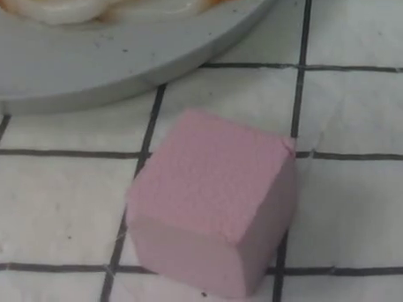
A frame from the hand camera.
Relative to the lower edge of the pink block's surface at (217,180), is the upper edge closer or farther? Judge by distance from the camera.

Farther

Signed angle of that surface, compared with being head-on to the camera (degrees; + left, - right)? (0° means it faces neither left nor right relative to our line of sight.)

9

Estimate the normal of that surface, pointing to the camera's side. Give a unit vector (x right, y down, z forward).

(-0.15, -0.56, -0.81)

